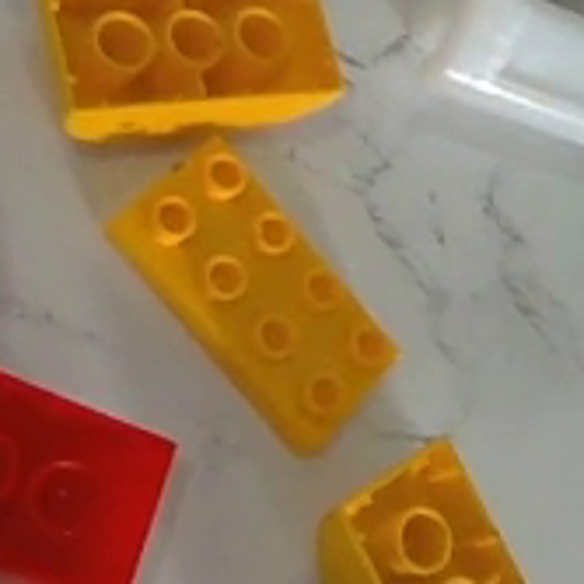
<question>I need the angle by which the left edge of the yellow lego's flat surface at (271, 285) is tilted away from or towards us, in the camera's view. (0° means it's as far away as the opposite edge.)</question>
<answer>towards by 26 degrees</answer>
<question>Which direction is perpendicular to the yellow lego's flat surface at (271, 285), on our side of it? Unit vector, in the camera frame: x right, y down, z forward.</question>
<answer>(0.43, -0.22, -0.87)</answer>
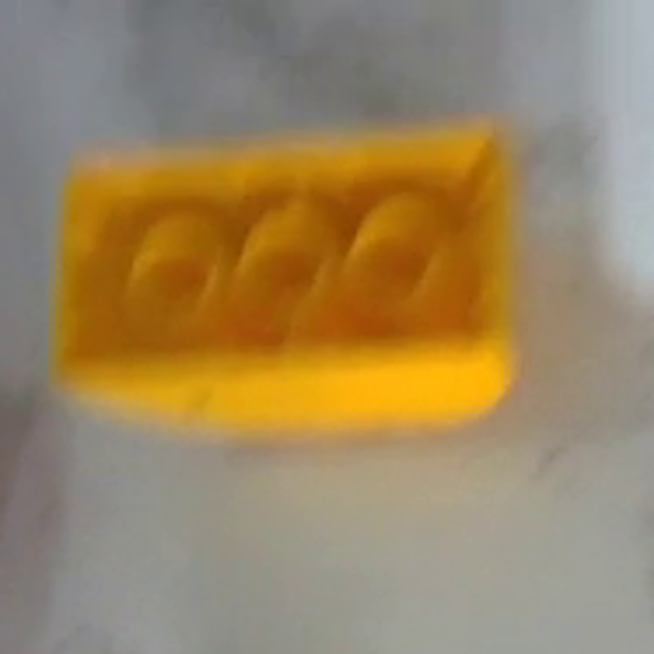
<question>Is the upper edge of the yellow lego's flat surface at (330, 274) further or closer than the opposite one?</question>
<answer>further</answer>
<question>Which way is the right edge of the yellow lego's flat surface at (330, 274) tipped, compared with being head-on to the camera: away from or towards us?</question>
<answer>towards</answer>
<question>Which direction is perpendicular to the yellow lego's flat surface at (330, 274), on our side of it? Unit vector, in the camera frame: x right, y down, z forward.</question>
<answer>(-0.52, -0.41, -0.75)</answer>
